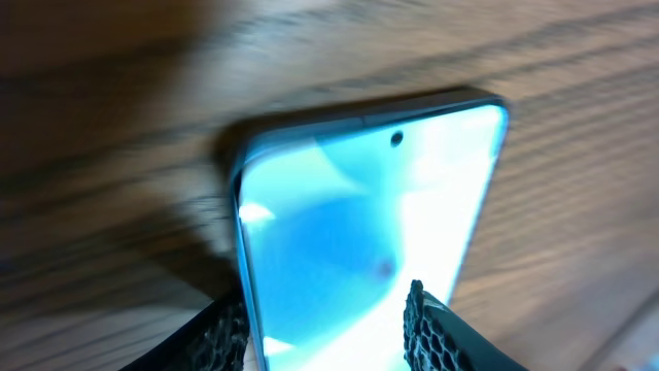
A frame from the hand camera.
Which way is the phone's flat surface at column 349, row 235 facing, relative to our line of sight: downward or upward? downward
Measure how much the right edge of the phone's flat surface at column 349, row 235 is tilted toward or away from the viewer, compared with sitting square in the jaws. 24° away from the viewer
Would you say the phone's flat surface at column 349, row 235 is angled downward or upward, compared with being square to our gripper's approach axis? downward
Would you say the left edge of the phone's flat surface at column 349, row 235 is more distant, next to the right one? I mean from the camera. no
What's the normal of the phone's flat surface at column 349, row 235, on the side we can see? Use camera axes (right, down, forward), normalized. (0.40, 0.53, -0.75)
